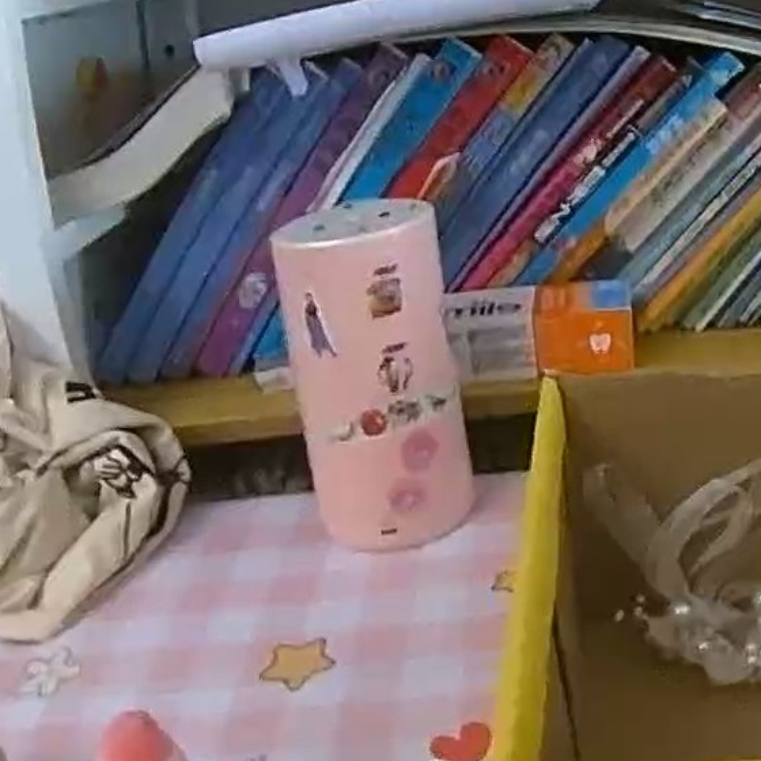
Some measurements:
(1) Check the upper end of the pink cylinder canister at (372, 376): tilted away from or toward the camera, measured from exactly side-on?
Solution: toward
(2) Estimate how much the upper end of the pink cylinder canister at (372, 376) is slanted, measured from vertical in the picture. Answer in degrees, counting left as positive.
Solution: 11
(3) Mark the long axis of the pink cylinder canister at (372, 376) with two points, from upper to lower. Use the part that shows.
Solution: (343, 205) and (409, 547)
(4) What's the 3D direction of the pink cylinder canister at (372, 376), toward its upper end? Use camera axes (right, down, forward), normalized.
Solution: [-0.19, -0.92, -0.34]
